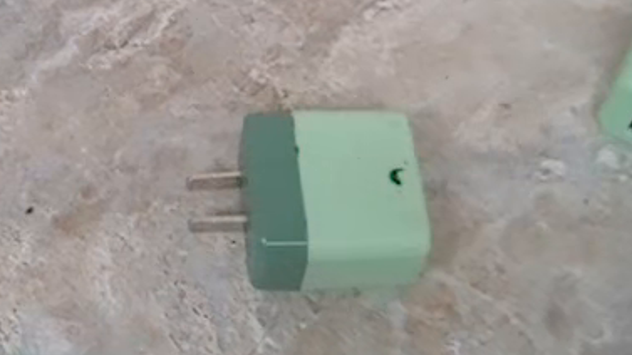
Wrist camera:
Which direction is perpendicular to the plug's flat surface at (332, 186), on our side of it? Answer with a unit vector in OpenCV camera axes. [0.13, -0.49, -0.86]
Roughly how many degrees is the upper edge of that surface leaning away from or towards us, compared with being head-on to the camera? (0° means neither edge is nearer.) 29 degrees away from us
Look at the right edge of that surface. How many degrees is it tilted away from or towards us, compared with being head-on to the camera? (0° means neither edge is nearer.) 10 degrees away from us
